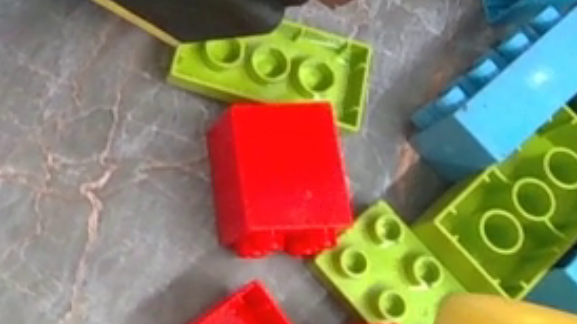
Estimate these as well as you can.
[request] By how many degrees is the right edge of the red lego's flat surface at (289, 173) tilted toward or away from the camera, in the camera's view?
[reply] Away from the camera by 19 degrees.
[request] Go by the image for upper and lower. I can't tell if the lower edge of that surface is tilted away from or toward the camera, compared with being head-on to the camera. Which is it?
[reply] Toward the camera.
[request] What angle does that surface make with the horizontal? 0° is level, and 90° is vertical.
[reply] 1 degree.
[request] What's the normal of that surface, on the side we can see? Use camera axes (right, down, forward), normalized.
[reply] x=0.32, y=-0.25, z=-0.91
